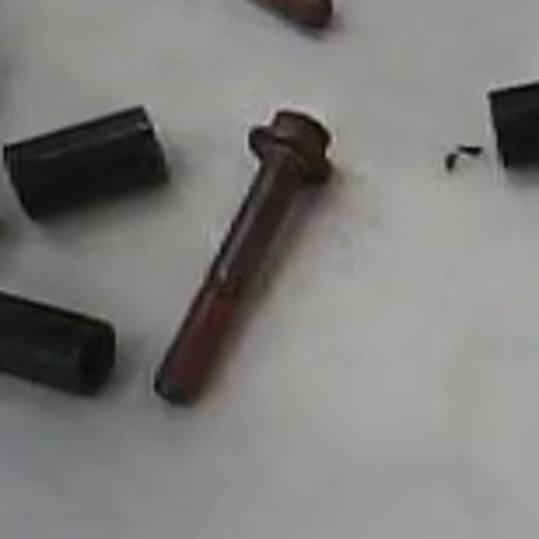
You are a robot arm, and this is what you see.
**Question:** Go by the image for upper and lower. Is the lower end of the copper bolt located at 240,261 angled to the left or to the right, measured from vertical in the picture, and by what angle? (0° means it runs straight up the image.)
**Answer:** Left by 26°

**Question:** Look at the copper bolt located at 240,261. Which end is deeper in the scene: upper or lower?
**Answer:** Upper

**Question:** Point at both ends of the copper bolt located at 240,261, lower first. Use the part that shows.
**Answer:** 171,403 and 310,117

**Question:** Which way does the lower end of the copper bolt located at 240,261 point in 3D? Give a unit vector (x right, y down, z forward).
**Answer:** [-0.42, 0.84, -0.35]

